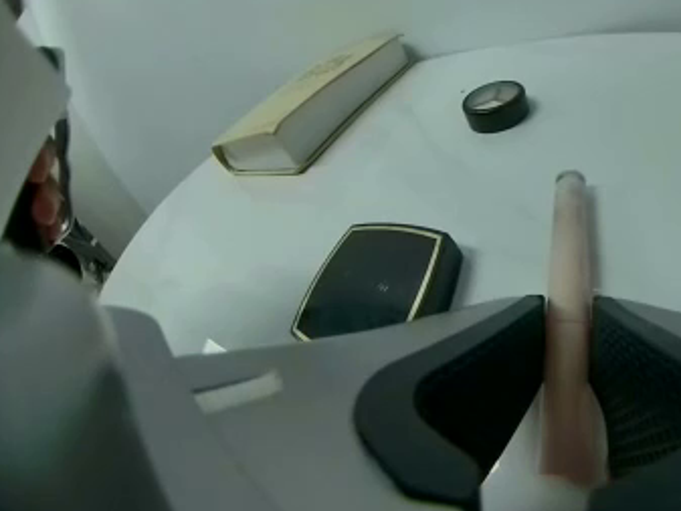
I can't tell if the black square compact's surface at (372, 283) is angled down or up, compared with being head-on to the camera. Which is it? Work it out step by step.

Normal (right, down, forward): x=-0.60, y=-0.56, z=-0.57
Result: up

